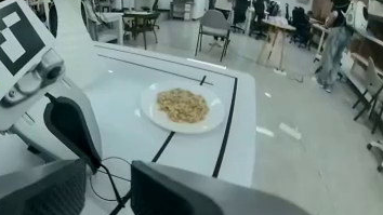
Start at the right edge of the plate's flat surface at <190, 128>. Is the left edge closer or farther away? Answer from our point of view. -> Closer
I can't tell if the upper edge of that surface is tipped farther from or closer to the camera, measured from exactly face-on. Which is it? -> Farther
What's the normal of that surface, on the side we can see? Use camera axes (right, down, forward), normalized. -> (0.18, -0.77, -0.61)
